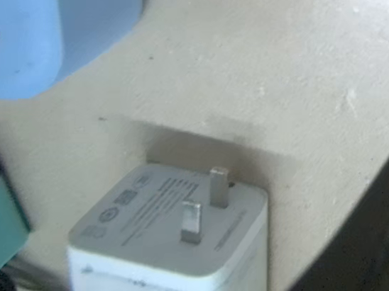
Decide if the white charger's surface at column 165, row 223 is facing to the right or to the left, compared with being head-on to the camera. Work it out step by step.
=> Normal (right, down, forward): x=-0.13, y=-0.71, z=-0.69
Result: left
